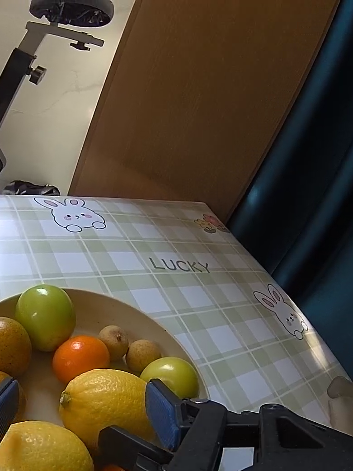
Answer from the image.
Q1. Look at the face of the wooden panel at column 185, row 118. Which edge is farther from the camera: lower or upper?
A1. lower

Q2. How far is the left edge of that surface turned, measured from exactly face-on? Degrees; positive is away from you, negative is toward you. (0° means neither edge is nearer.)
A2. -8

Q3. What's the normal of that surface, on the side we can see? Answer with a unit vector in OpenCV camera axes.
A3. [0.08, 0.54, -0.84]

